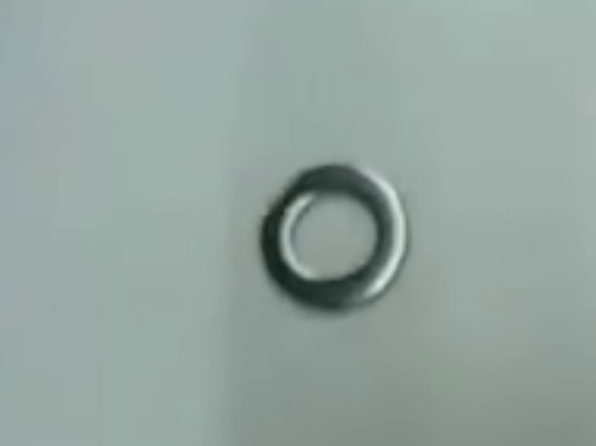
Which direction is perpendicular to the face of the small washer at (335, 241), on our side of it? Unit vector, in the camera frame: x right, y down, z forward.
x=-0.29, y=-0.36, z=-0.89

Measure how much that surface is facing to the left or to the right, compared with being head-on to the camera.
15 degrees to the left.

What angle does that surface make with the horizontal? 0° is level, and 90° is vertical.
1 degree.

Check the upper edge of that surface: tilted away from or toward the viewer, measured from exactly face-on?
Away from the viewer.

